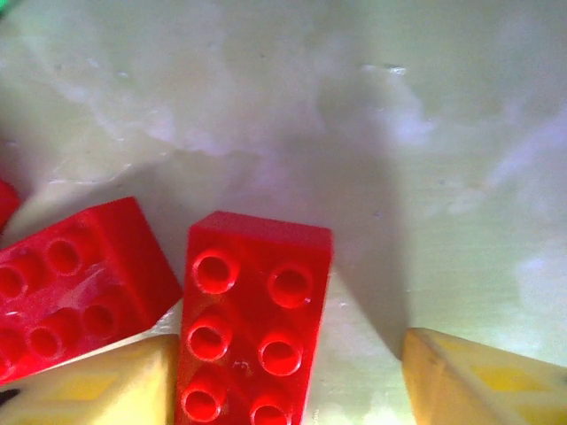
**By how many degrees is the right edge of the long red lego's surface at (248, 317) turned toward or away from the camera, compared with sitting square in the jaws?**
5° toward the camera

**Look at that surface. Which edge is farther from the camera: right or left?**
the left edge

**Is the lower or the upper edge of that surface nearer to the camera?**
the upper edge

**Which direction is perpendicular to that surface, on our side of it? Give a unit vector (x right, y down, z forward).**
(-0.10, 0.18, -0.98)

